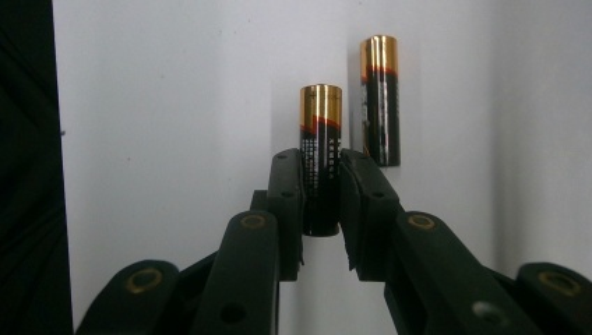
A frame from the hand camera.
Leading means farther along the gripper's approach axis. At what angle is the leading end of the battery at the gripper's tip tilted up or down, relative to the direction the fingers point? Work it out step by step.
Ends: upper [319, 84]; lower [320, 235]
Axis, lower to upper (right, down, forward): [0.00, -1.00, -0.02]
Fingers: [-0.01, -0.31, 0.95]
Result: up by 73°

